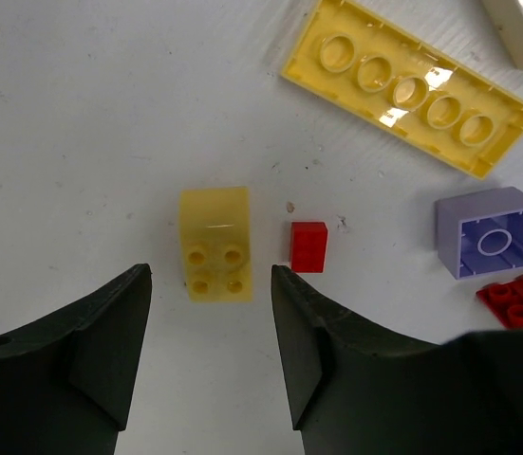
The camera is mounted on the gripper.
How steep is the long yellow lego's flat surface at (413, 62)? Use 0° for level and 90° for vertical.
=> 1°
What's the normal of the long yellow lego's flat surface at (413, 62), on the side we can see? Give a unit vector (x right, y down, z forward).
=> x=0.03, y=0.50, z=-0.86
